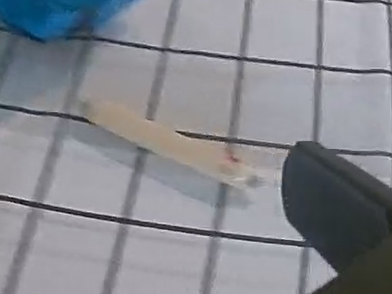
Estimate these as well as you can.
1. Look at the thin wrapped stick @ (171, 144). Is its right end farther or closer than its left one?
Closer.
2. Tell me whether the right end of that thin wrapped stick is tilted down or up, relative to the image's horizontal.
Down.
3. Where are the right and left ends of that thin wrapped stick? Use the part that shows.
(260, 182) and (83, 105)
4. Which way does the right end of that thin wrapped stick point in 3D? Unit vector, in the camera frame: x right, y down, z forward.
(0.90, 0.39, -0.19)
